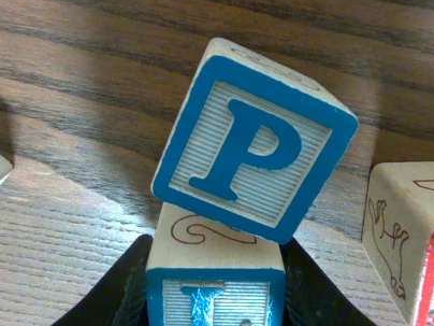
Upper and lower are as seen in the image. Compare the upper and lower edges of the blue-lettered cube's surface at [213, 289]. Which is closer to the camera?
the upper edge
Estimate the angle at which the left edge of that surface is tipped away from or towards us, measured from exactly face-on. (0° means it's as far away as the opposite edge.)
1° towards us
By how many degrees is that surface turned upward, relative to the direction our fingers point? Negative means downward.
14
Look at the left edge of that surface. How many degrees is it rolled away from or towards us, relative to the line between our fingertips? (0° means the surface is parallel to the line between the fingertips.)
1° towards us
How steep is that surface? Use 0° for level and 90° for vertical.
9°
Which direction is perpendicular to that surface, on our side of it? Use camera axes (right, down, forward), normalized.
(0.03, 0.29, -0.96)
